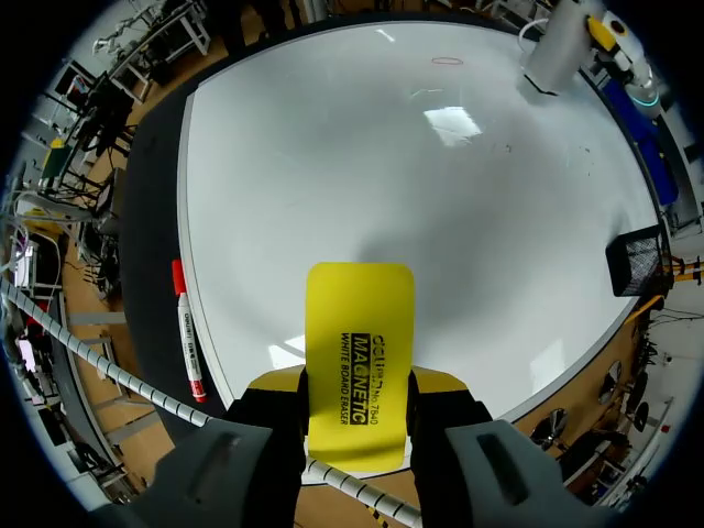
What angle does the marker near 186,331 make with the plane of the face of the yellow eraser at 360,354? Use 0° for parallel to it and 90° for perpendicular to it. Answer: 5°.
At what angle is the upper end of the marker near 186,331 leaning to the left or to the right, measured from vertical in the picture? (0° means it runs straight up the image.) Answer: To the left by 9°.
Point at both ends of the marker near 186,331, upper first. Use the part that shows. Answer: 180,259 and 202,402
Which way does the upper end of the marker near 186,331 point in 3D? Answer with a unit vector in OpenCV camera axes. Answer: x=-0.14, y=-0.98, z=0.13
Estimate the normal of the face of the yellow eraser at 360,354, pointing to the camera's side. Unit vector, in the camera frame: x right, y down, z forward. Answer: x=-0.03, y=-0.21, z=-0.98
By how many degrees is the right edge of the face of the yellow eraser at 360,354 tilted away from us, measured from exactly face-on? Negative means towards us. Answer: 0
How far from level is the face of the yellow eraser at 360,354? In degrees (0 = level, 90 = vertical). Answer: 6°.
